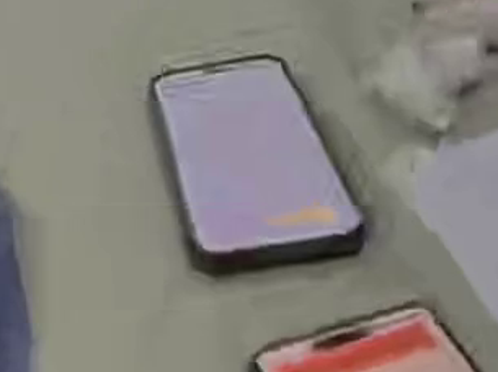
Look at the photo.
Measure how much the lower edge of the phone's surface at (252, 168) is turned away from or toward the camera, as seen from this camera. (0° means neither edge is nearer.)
56° toward the camera

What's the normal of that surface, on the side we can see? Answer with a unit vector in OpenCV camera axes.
(-0.03, -0.82, -0.58)

